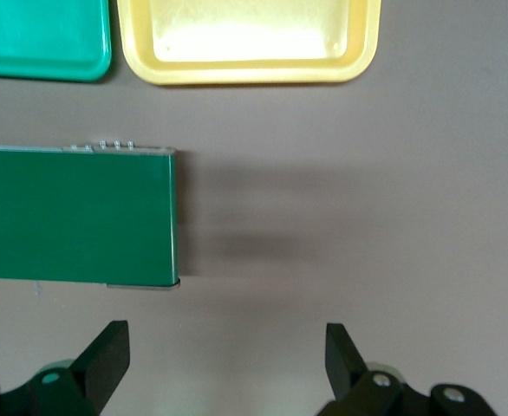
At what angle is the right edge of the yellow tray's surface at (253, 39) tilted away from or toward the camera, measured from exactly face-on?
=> 1° toward.
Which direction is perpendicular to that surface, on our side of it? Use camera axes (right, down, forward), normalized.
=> [-0.01, 0.28, -0.96]
